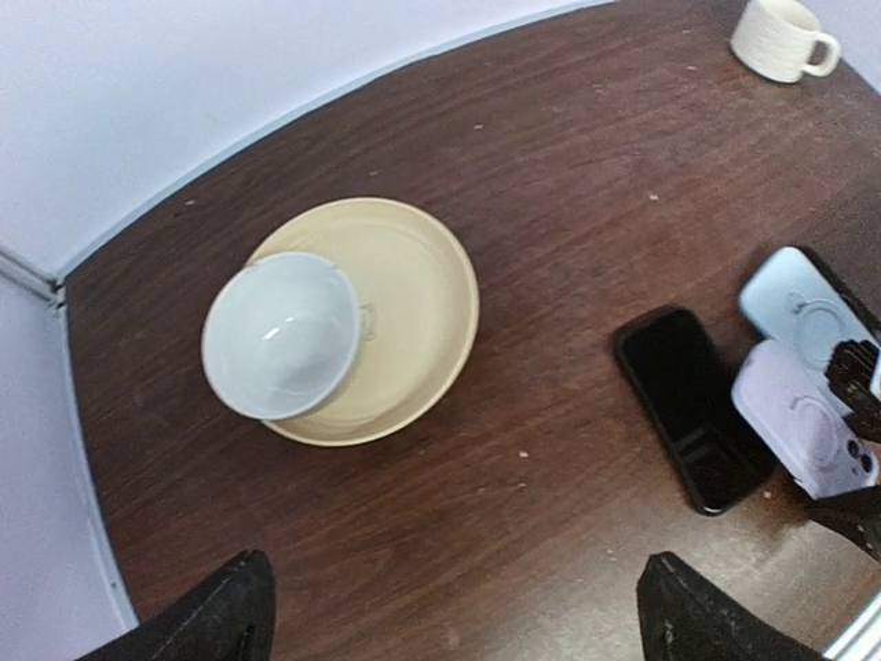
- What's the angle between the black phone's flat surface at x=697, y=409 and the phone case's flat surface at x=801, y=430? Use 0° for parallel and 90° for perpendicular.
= 9 degrees
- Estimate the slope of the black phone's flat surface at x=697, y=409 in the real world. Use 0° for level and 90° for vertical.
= 1 degree
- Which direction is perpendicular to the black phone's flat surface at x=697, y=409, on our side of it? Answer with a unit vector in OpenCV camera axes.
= (-0.12, -0.36, -0.92)
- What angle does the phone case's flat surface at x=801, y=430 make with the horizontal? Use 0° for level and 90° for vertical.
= 9 degrees
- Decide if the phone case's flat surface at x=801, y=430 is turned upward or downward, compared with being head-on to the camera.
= Up
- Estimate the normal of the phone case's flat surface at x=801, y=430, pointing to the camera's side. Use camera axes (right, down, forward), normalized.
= (-0.08, -0.50, -0.86)
